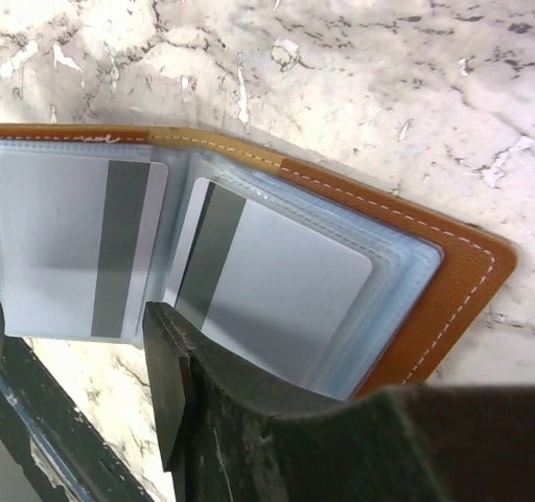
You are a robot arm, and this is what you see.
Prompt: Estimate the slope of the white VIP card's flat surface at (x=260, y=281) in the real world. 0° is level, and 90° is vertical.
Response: 2 degrees

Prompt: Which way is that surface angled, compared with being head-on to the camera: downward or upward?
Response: Down

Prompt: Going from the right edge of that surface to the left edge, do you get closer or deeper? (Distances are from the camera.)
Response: Deeper

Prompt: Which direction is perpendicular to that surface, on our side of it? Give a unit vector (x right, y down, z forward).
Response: x=-0.43, y=0.31, z=-0.85

